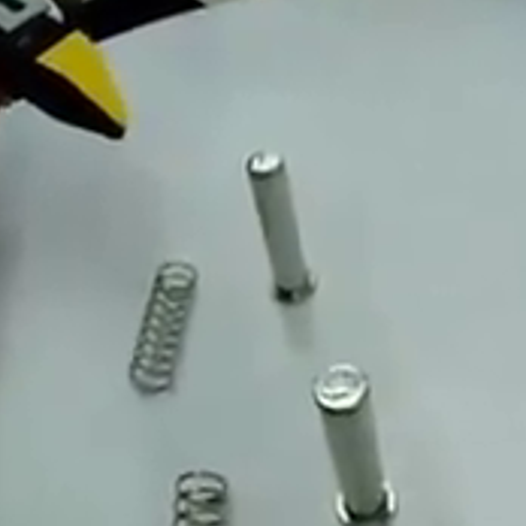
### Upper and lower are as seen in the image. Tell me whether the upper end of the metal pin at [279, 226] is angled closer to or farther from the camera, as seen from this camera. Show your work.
Ends: upper [262, 151]; lower [297, 301]
Axis, lower to upper (right, down, forward): x=-0.22, y=-0.72, z=-0.66
Result: Closer

